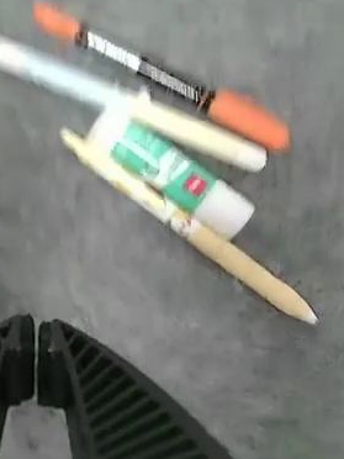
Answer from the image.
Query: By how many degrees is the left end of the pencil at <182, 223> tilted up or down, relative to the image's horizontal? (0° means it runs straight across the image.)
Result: Up by 36°
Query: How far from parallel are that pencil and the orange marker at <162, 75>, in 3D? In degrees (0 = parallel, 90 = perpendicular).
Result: 8°
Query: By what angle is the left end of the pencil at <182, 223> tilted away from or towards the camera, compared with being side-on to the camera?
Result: Towards the camera by 2°
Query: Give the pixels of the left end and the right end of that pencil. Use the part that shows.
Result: <59, 133> and <316, 322>
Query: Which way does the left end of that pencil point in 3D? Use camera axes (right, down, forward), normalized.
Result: x=-0.80, y=-0.60, z=-0.02
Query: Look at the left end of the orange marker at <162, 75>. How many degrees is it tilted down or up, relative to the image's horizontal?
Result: Up by 27°
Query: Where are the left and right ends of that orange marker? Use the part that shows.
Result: <32, 10> and <292, 140>
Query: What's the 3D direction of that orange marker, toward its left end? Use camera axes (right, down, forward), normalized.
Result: x=-0.88, y=-0.48, z=-0.01
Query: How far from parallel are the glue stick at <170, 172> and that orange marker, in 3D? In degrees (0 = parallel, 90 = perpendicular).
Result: 7°
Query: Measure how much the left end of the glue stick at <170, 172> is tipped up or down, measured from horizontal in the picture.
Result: Up by 35°
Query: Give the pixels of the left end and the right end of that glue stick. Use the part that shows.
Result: <96, 121> and <245, 224>
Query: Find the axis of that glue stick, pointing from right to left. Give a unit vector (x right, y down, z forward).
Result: x=-0.81, y=-0.58, z=-0.01
